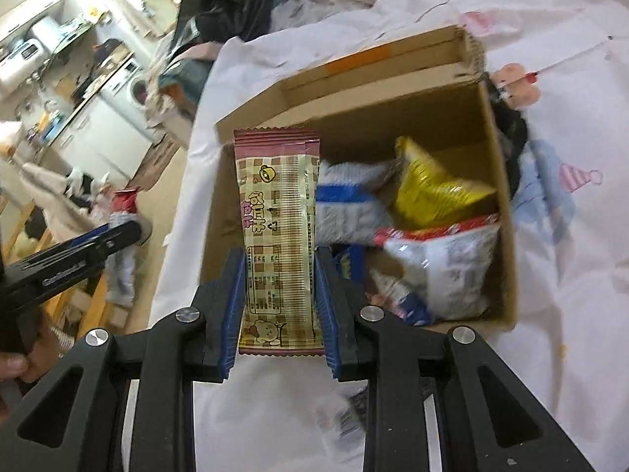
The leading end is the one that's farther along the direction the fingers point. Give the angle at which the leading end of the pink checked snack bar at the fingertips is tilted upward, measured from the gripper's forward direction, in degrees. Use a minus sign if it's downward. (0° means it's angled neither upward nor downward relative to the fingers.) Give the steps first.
Ends: upper [277, 127]; lower [280, 356]
Axis, lower to upper (right, down, forward): (-0.02, -1.00, 0.03)
Fingers: (-0.11, -0.43, 0.90)
Result: 63
